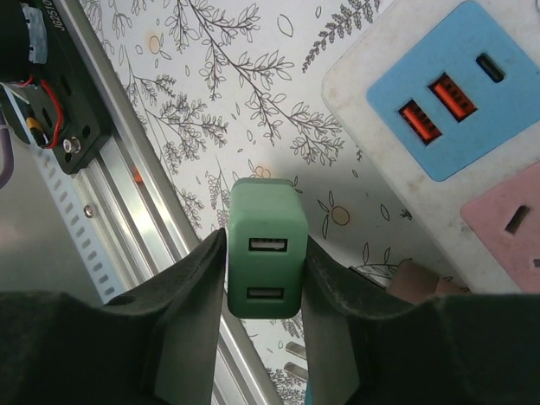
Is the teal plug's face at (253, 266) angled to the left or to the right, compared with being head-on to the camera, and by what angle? 2 deg to the right
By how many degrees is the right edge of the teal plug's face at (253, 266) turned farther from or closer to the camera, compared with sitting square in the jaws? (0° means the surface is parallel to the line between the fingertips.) 3 deg farther from the camera
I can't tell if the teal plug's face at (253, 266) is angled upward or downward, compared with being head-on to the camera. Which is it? downward
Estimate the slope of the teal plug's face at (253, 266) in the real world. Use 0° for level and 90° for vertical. 37 deg
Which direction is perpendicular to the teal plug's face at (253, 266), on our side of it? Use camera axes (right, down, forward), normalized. x=0.07, y=0.38, z=-0.92
